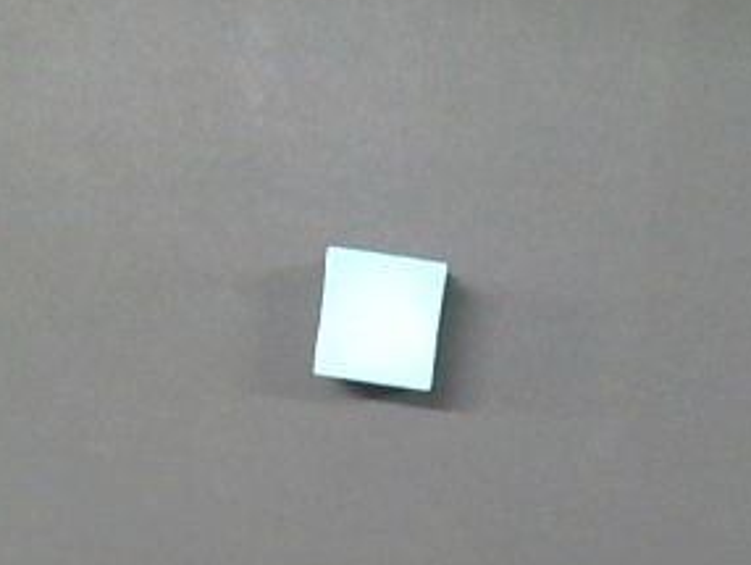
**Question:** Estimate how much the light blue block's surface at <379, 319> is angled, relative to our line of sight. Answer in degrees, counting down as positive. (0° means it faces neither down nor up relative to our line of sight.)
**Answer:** -1

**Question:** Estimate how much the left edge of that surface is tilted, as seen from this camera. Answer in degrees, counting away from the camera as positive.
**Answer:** 5

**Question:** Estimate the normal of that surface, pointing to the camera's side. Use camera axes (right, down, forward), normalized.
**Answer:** [-0.08, -0.06, -0.99]

